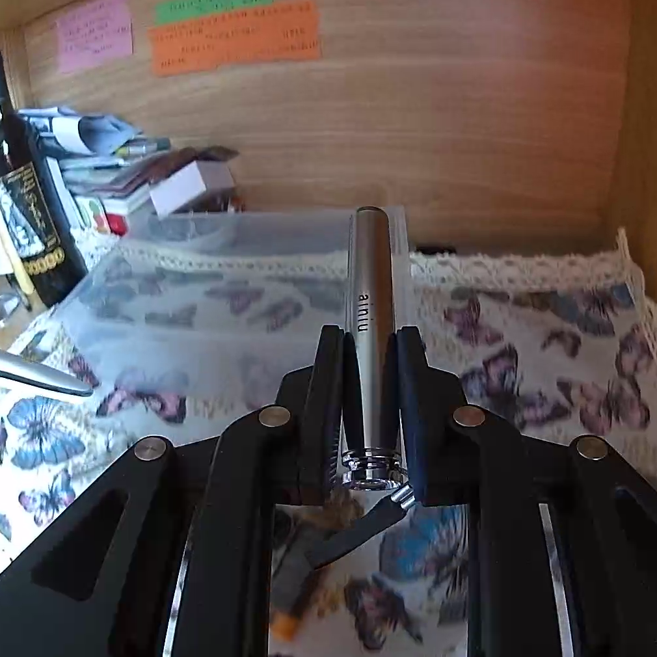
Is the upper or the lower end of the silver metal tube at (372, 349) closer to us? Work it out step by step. Ends: upper (370, 207); lower (374, 489)
Axis, lower to upper (right, down, forward): x=0.06, y=-0.85, z=0.52
Result: The lower end
